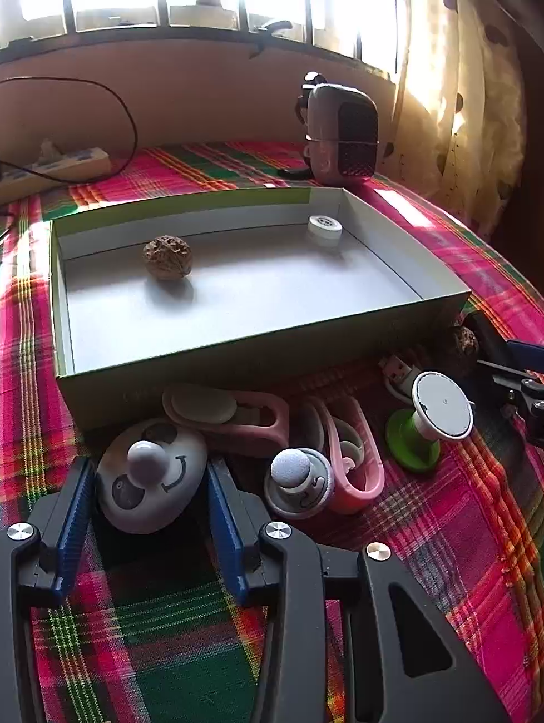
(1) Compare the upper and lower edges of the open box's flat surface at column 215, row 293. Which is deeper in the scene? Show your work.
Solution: Normal (right, down, forward): (0.20, -0.65, -0.73)
Result: upper
